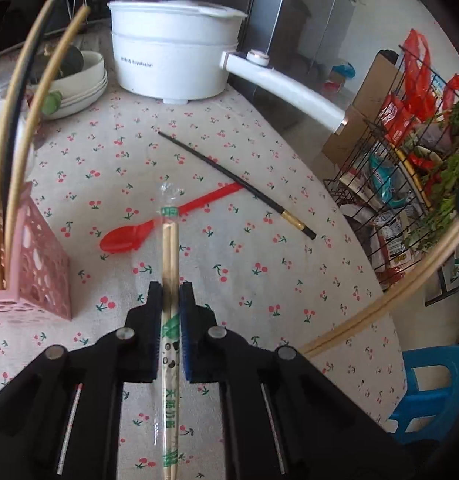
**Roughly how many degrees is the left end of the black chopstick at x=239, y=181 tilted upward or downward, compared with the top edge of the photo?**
Up by 34 deg.

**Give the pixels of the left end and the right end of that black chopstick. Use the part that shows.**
x=157, y=132 and x=315, y=237

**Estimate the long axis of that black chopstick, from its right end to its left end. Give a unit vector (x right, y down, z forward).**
(-0.80, -0.60, 0.05)

